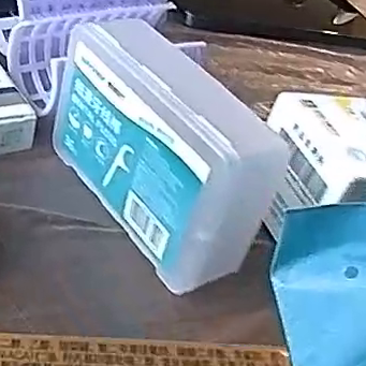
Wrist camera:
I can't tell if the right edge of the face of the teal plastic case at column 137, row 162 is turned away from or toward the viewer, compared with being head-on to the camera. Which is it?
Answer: Toward.
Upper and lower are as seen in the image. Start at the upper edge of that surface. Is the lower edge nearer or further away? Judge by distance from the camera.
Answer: Further away.
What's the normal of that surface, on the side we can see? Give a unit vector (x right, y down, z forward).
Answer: (-0.76, 0.21, -0.61)
